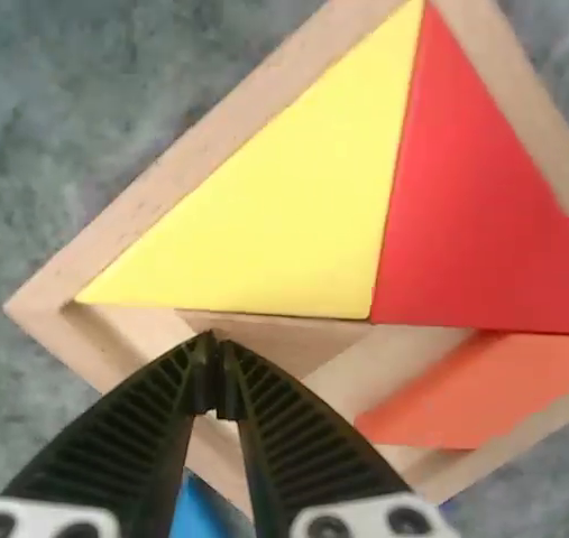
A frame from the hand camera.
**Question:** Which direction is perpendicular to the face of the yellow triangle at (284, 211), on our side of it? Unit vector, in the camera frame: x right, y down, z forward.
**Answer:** x=0.10, y=0.39, z=-0.92

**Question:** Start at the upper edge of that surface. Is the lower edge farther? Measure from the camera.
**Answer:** yes

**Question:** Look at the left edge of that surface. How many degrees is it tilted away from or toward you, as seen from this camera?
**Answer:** toward me by 6 degrees

